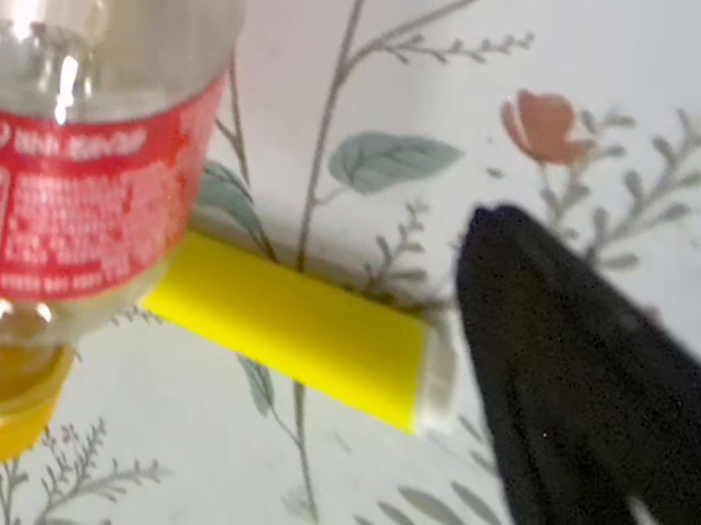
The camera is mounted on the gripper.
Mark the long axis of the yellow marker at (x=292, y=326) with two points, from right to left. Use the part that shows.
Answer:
(x=453, y=402) and (x=152, y=260)
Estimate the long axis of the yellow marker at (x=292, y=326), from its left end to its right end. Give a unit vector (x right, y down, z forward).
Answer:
(0.95, 0.28, -0.16)
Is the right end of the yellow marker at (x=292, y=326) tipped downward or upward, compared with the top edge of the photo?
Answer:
down
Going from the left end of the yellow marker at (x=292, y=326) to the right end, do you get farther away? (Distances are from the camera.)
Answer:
no
